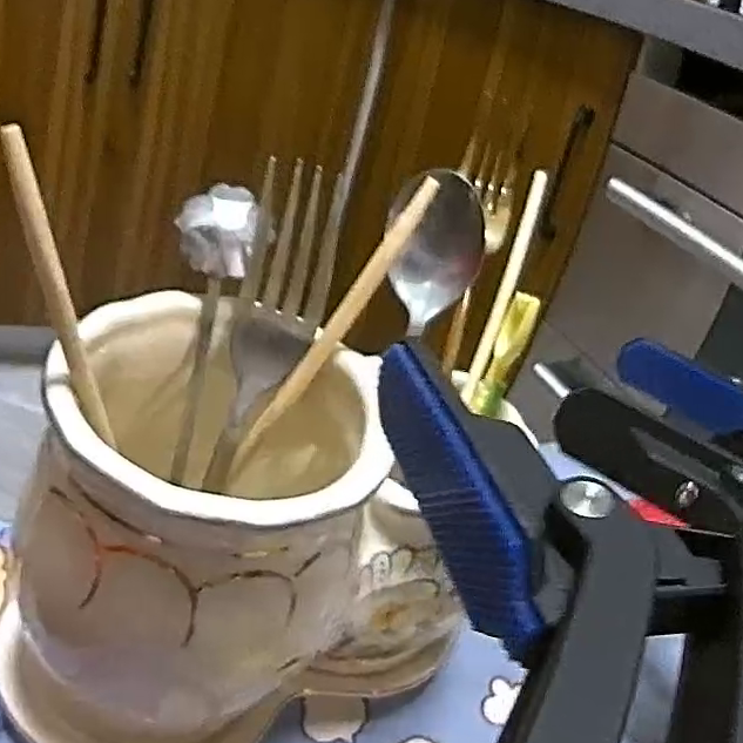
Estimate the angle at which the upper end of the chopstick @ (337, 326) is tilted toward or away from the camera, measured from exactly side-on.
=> Toward by 9 degrees.
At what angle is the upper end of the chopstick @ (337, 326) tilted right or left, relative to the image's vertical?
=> Right by 35 degrees.
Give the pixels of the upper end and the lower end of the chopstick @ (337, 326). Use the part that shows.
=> (435, 179) and (232, 467)
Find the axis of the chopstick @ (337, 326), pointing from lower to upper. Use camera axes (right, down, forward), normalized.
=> [0.58, -0.80, -0.17]
